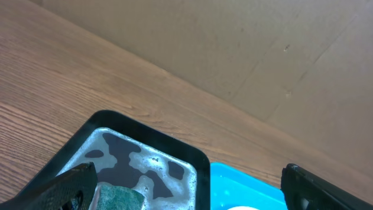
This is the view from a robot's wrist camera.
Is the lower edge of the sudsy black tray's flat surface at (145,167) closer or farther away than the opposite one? Closer.
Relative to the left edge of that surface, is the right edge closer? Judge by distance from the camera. No.
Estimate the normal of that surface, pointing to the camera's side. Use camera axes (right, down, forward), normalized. (0.45, -0.74, -0.50)
